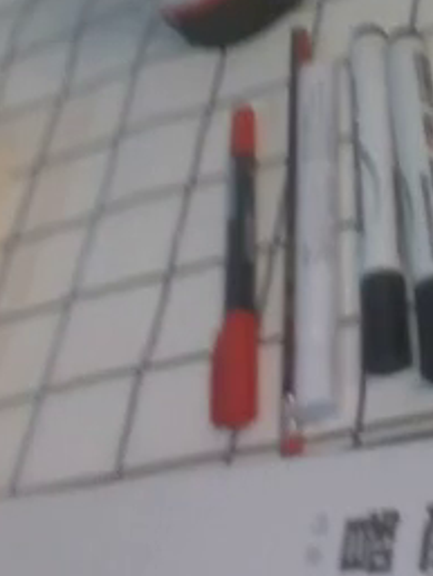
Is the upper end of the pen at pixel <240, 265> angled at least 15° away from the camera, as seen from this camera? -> Yes.
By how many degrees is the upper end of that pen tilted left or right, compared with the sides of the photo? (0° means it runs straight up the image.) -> 1° right.
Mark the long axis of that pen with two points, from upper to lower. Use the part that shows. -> <244, 106> and <235, 429>
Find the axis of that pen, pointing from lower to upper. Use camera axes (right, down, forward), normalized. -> (0.02, -0.80, 0.60)
